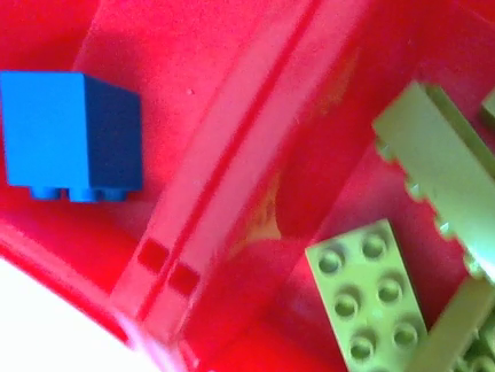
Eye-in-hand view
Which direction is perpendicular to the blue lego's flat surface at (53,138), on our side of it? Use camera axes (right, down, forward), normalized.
[-0.35, -0.04, -0.94]
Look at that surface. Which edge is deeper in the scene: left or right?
left
